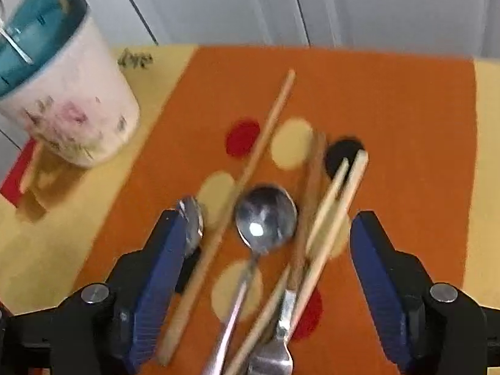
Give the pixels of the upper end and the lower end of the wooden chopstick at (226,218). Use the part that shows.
(294,71) and (157,362)
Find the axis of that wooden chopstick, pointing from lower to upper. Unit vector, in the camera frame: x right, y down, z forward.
[0.39, -0.85, 0.35]
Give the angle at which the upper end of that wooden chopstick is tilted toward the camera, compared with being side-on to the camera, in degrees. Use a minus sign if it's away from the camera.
-18
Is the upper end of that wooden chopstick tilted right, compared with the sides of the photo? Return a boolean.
True
